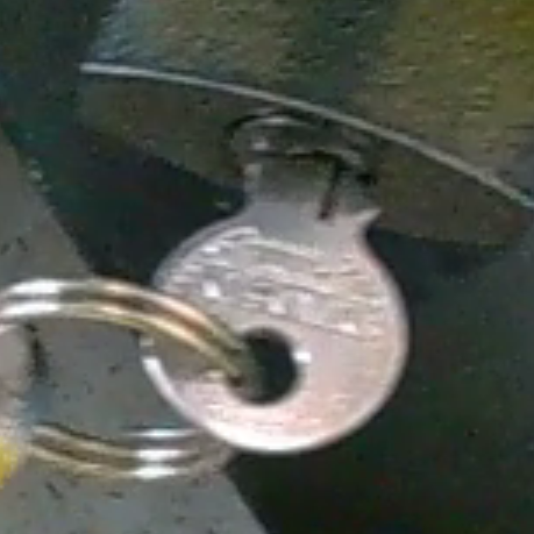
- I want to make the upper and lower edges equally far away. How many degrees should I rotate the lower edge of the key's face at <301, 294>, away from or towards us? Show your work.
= Normal (right, down, forward): (-0.07, -0.05, -1.00)
Result: turn it away from us by 2°
